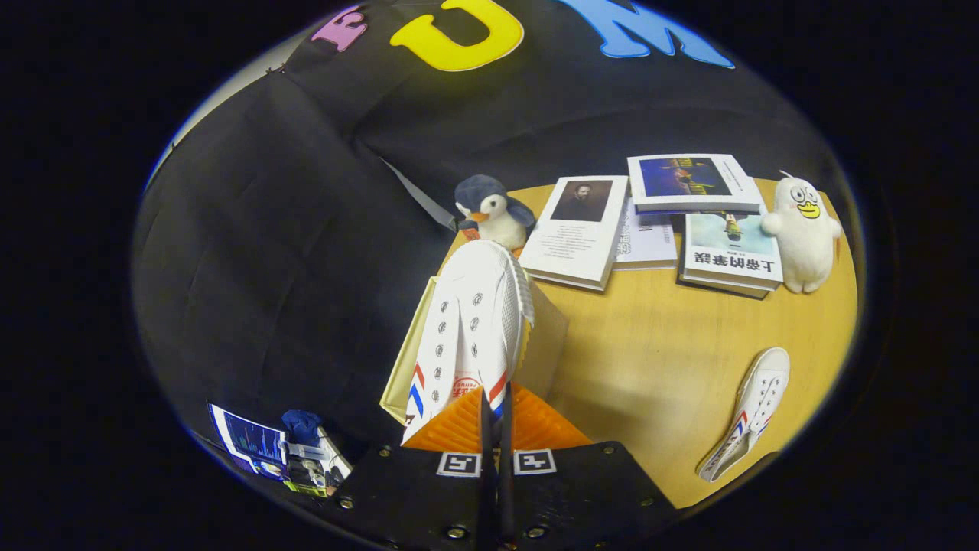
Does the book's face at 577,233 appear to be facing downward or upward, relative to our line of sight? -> Up.
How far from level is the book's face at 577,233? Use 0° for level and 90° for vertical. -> 1°.
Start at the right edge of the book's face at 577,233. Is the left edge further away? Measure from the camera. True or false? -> True.
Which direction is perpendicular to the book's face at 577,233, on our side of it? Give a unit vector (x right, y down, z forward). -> [-0.56, -0.49, -0.67]
